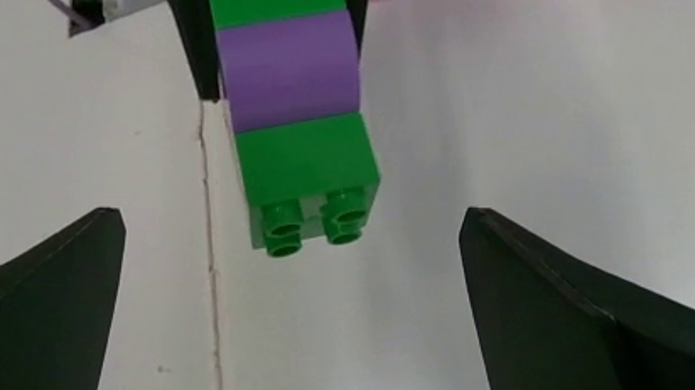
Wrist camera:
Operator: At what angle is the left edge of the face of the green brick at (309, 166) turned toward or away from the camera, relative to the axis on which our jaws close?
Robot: toward the camera by 1 degree
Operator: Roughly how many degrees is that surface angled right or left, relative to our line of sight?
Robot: right by 2 degrees
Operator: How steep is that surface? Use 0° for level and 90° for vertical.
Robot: 28 degrees
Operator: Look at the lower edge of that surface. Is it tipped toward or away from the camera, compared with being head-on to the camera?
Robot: toward the camera
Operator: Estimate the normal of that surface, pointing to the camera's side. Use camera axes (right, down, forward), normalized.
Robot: (0.09, -0.36, -0.93)
